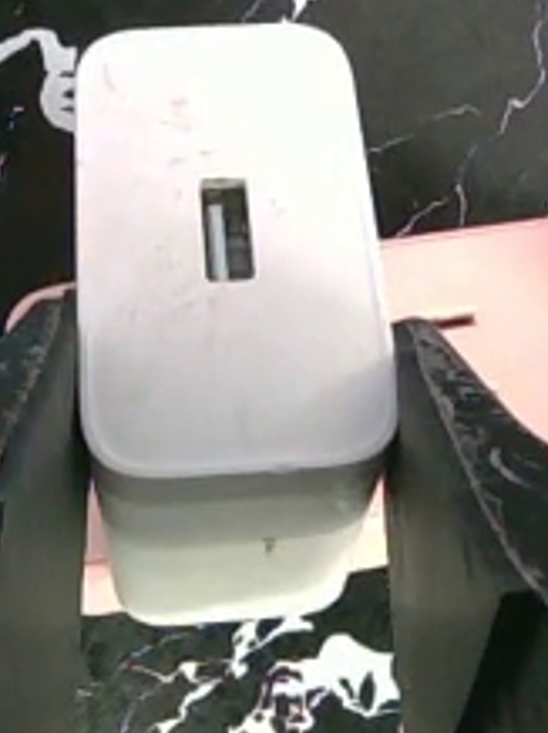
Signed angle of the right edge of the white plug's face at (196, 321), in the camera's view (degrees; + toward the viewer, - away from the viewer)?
-1
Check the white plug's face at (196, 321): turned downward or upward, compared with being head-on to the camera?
up
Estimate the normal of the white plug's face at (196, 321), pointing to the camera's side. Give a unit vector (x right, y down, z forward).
[0.07, -0.40, -0.91]
